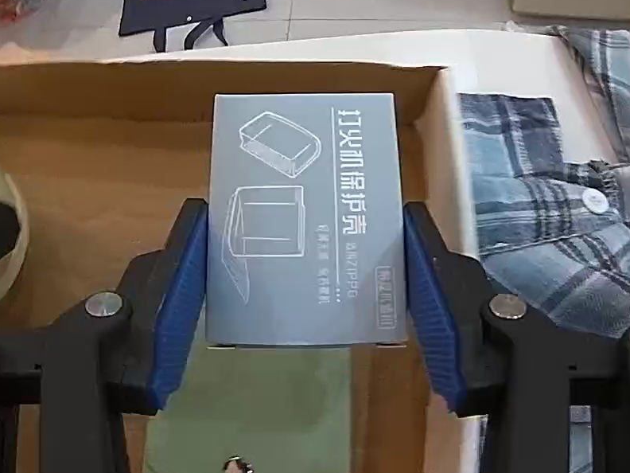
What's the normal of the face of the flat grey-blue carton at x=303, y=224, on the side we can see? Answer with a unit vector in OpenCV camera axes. x=0.00, y=-0.14, z=-0.99
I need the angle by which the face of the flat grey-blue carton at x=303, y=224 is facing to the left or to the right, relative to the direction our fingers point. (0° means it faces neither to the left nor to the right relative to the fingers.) Left by 3°.
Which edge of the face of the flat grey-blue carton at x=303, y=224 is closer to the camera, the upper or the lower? Lower.
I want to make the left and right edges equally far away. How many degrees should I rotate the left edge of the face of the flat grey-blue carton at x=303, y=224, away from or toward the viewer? Turn it toward the viewer by 1°.
